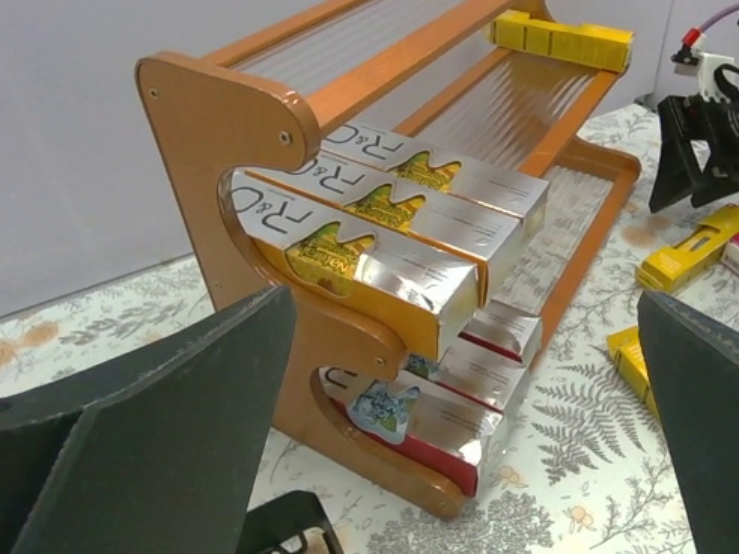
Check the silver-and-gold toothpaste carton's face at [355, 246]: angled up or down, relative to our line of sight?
up
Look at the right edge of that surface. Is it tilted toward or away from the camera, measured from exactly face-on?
toward
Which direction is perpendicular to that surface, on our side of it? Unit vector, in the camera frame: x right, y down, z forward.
[-0.09, -0.72, -0.69]
